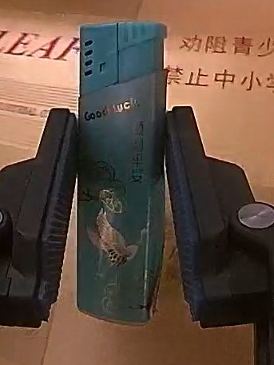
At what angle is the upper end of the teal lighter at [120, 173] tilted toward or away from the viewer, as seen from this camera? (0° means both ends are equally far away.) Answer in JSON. {"direction": "away", "degrees": 2}
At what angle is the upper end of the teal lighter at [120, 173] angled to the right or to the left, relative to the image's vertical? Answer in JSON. {"direction": "right", "degrees": 2}
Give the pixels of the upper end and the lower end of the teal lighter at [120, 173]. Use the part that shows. [125, 21] and [115, 324]
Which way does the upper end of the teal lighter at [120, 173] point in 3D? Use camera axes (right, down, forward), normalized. [0.02, -1.00, 0.01]
